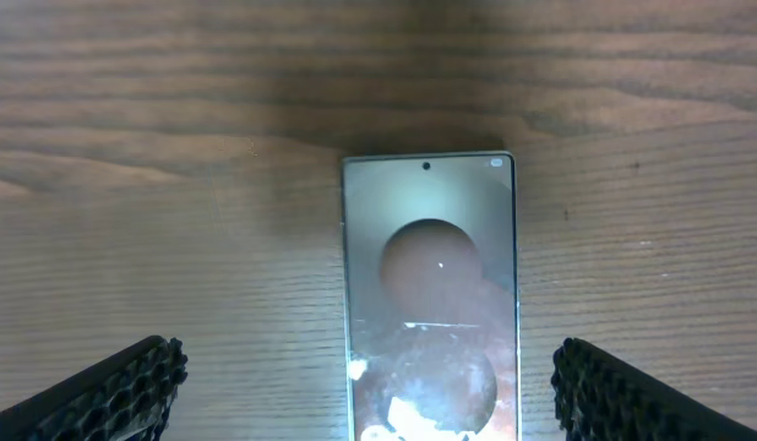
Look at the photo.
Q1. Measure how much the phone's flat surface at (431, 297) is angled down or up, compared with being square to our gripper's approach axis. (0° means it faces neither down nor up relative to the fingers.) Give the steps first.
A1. Normal (right, down, forward): (-0.05, 0.03, -1.00)
Fingers: (-0.02, -0.44, 0.90)
Result: 25° up

